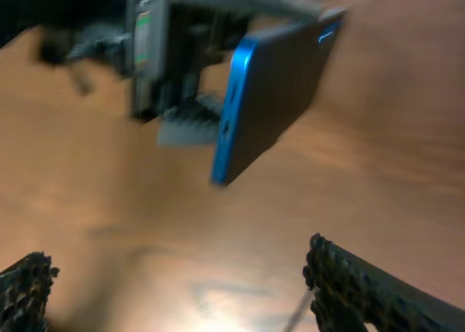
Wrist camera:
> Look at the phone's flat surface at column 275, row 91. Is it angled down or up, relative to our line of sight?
Down.
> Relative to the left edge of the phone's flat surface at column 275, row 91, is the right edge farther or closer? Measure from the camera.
Farther.
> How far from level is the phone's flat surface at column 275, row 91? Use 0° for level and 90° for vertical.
87 degrees.
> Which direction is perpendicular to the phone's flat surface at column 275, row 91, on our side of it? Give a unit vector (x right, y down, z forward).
x=0.85, y=0.43, z=-0.30
